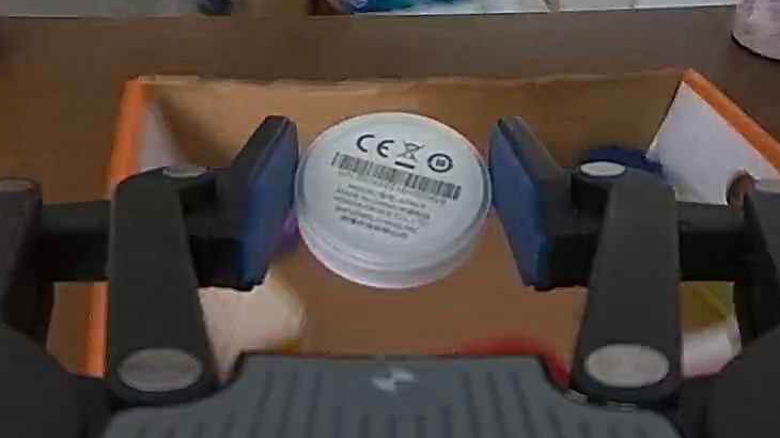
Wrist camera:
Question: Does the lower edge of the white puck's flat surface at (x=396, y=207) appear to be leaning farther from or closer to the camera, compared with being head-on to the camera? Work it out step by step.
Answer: Normal (right, down, forward): x=0.02, y=-0.44, z=-0.90
Result: Closer to the camera.

